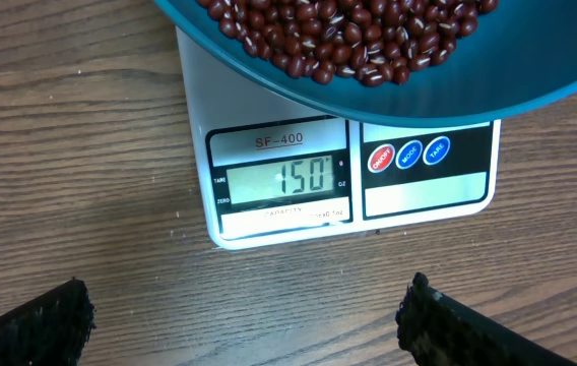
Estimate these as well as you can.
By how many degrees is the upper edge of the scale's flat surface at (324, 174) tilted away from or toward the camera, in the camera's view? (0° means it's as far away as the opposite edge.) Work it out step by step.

Normal (right, down, forward): (0.18, 0.24, -0.96)
Result: 13 degrees toward

